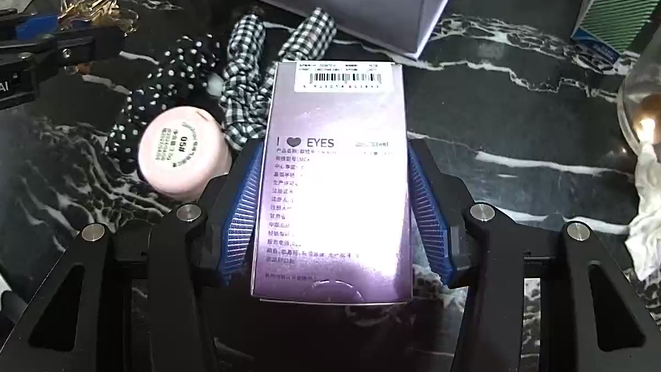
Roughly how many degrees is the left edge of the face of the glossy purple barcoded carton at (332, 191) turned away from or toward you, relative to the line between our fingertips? Away by 1°.
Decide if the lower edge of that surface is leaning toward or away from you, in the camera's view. Toward.
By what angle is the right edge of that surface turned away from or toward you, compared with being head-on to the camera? Toward by 2°.
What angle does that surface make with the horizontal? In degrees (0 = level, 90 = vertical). 4°.
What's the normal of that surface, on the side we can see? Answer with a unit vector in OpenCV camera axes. (-0.04, -0.24, -0.97)
